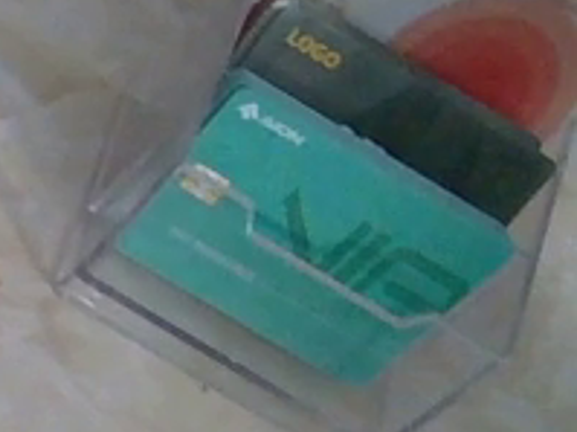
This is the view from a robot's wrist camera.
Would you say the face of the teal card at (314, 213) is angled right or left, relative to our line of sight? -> right
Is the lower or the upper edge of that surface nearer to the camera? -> upper
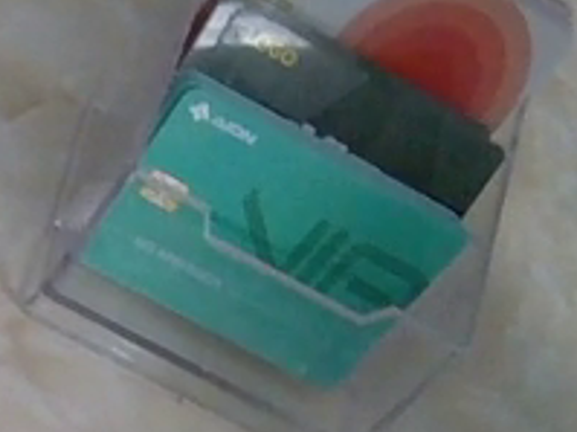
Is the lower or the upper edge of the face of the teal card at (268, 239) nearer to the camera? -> upper
